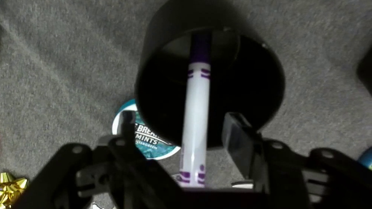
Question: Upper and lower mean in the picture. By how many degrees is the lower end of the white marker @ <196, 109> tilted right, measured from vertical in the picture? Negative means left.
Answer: -5

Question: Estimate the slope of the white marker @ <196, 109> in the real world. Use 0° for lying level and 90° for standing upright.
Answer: 45°

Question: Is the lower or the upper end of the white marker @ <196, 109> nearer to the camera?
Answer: lower

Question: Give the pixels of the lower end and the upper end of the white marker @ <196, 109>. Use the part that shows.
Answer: <190, 187> and <203, 32>

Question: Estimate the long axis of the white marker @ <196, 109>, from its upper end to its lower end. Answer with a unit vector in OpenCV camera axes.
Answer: [-0.09, 0.98, -0.20]

